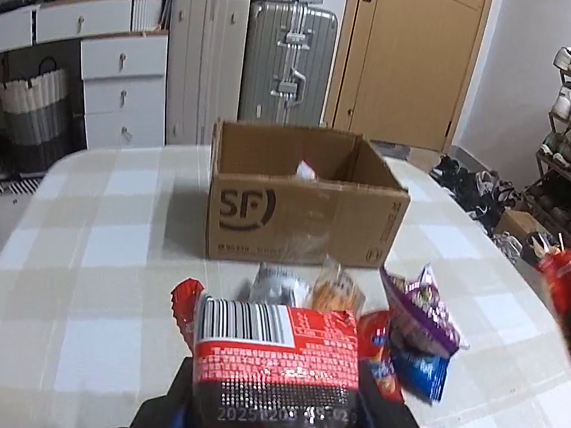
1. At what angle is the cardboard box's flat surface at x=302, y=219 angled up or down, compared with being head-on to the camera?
31 degrees down
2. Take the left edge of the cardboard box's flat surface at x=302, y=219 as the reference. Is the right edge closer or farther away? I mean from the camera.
farther away
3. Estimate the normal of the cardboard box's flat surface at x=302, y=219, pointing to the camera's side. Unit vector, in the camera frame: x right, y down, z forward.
x=0.09, y=0.50, z=-0.86
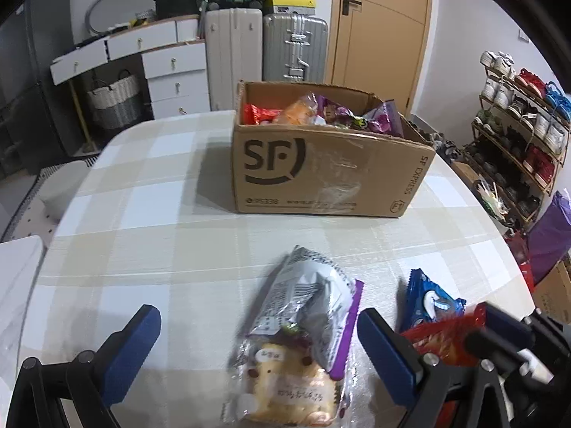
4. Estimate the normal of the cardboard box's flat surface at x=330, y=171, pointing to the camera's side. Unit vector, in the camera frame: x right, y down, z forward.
x=0.06, y=0.74, z=-0.67
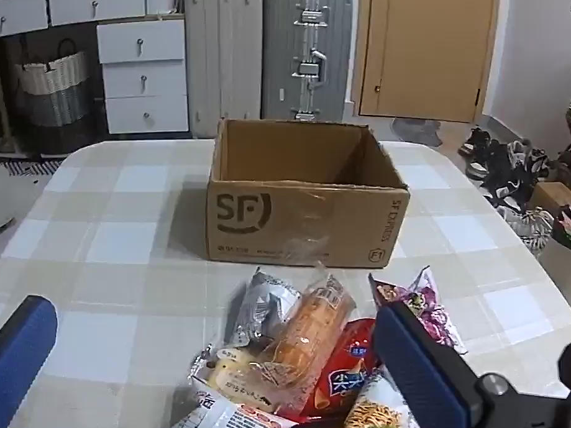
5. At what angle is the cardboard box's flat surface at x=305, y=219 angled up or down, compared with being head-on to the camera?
36 degrees down
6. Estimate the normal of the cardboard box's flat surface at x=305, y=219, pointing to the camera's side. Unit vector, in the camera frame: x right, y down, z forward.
x=0.01, y=0.57, z=-0.82
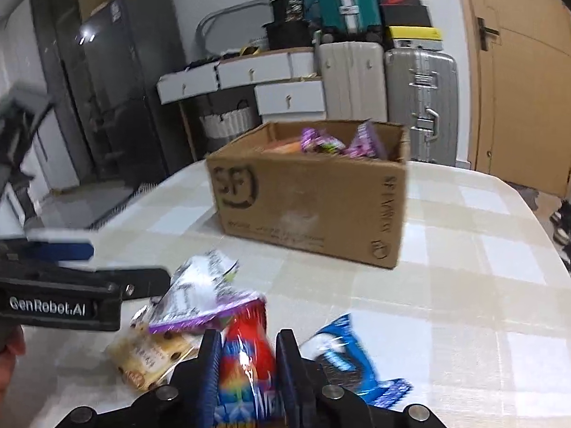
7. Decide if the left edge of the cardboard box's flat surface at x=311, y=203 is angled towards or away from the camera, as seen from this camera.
away from the camera
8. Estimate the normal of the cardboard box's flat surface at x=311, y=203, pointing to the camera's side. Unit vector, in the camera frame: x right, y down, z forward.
x=-0.43, y=0.47, z=-0.77
